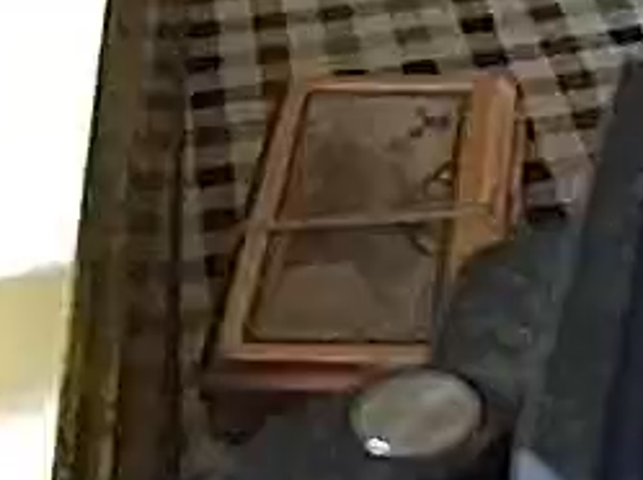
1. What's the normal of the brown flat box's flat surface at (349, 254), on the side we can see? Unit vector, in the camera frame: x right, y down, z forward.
x=-0.17, y=-0.73, z=-0.66
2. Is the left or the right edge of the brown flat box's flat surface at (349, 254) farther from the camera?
Left.
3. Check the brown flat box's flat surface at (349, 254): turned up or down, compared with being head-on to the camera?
Up.
